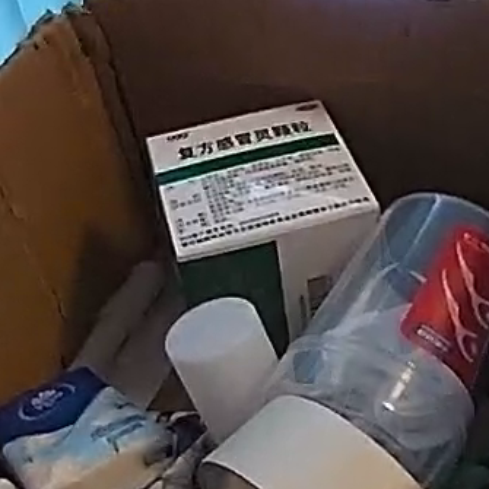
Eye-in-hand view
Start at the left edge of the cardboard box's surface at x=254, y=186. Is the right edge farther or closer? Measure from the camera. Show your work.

Normal (right, down, forward): x=-0.12, y=-0.73, z=-0.67
Result: closer

